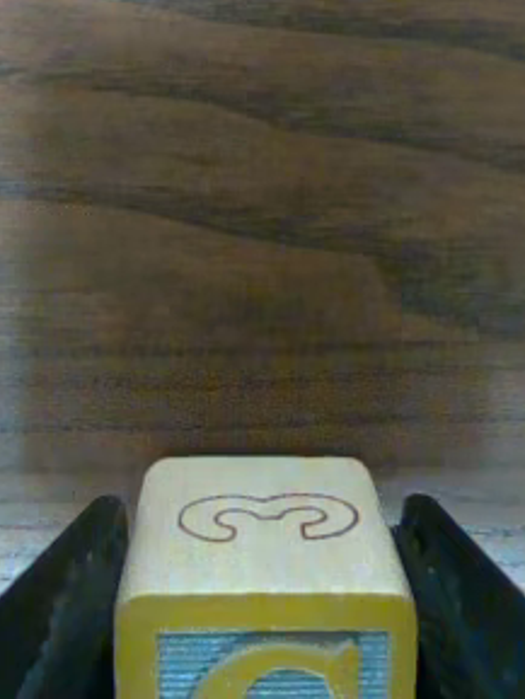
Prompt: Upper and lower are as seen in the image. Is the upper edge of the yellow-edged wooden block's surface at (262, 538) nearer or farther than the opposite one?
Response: Farther

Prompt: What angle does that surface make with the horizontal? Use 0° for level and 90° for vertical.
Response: 85 deg

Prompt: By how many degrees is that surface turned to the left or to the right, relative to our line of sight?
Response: 0 deg

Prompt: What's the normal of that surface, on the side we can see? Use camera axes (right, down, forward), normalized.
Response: x=0.00, y=-0.95, z=-0.31

